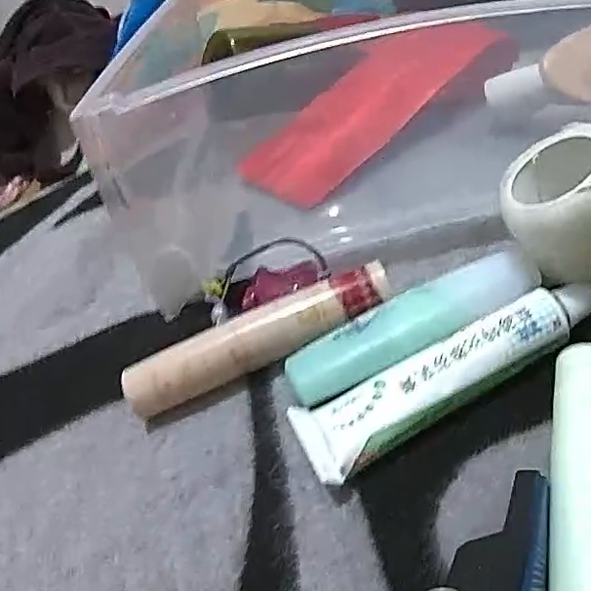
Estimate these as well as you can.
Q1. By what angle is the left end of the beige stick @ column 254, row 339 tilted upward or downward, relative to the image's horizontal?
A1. 27 deg downward.

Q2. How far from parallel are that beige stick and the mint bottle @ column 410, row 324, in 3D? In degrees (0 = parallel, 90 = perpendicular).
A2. 4 deg.

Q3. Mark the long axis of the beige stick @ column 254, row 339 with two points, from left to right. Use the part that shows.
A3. column 126, row 406 and column 387, row 276

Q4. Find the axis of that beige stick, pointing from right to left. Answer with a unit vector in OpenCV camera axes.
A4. [-0.91, 0.41, 0.04]

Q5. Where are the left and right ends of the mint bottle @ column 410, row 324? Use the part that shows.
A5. column 290, row 389 and column 532, row 262

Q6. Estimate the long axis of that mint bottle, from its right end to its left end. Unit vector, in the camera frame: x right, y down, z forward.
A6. [-0.90, 0.44, -0.01]

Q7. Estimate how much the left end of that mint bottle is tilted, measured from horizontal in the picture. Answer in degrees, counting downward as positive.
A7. 28

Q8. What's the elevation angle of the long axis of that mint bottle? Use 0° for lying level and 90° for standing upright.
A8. 2 deg.

